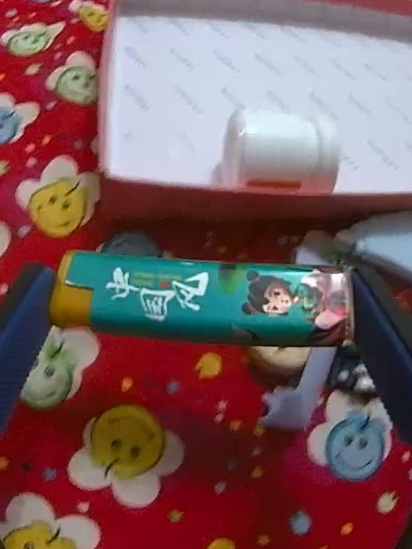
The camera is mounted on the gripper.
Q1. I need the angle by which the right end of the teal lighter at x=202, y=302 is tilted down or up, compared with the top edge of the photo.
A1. 4 deg down

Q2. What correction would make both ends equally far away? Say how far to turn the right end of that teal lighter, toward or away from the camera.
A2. Turn it 4 deg away from the camera

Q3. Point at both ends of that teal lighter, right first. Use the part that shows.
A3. x=354, y=305 and x=51, y=286

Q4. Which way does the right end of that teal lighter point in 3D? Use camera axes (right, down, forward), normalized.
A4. (1.00, 0.06, -0.06)

